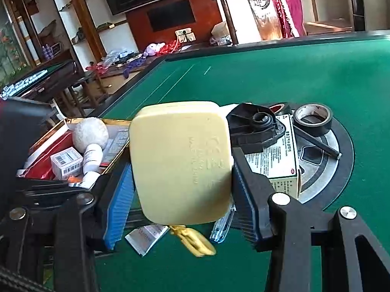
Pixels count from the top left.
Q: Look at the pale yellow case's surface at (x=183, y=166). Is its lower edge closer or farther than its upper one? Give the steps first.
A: Normal (right, down, forward): x=0.04, y=0.20, z=-0.98
Result: farther
